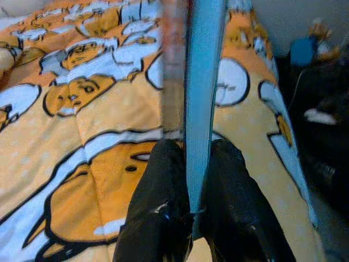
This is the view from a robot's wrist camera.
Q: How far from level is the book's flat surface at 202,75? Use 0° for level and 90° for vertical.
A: 61°
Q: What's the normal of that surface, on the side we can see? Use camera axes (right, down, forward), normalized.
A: x=0.07, y=0.21, z=-0.98
